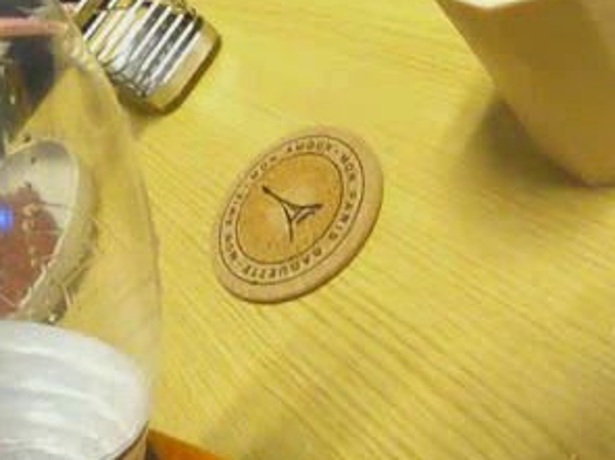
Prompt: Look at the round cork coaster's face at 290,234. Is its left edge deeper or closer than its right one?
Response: Deeper.

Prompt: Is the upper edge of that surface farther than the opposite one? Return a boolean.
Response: True

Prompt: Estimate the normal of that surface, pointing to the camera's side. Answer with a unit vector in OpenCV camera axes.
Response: (-0.49, -0.46, -0.74)

